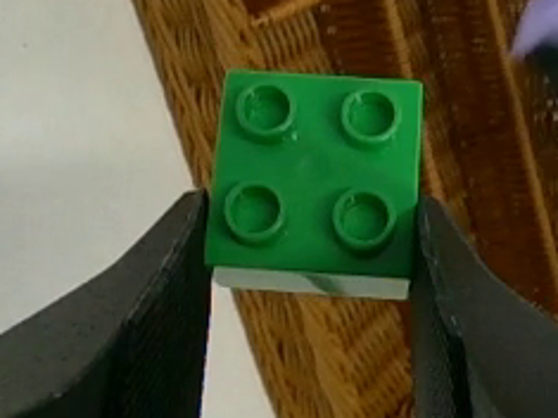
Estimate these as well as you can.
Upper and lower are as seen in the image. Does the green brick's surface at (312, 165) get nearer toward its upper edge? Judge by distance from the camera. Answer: no
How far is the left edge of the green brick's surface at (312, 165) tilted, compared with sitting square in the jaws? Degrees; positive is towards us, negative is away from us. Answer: 0
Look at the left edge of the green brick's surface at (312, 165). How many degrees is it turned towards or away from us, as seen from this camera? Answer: 3° away
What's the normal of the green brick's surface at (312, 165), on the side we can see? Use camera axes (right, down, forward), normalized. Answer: (-0.08, -0.29, -0.95)
